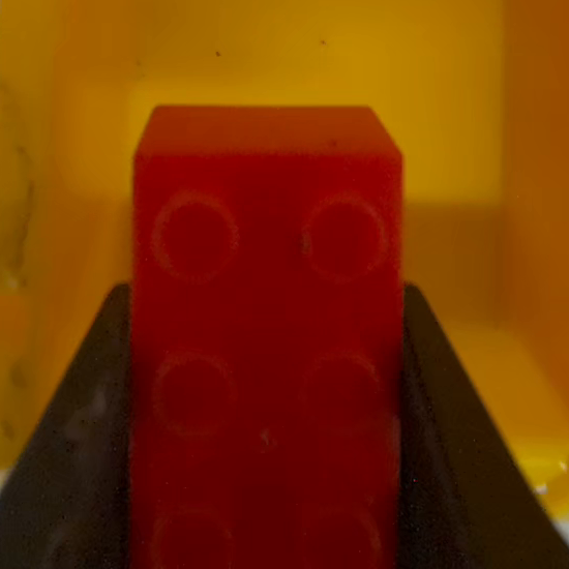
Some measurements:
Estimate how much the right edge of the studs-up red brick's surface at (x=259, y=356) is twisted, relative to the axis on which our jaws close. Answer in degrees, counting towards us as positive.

-1

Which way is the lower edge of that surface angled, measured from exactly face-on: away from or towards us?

Away.

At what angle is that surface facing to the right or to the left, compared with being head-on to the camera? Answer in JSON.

{"direction": "right", "degrees": 2}

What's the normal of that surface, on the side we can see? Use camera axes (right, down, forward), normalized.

x=0.06, y=0.33, z=-0.94

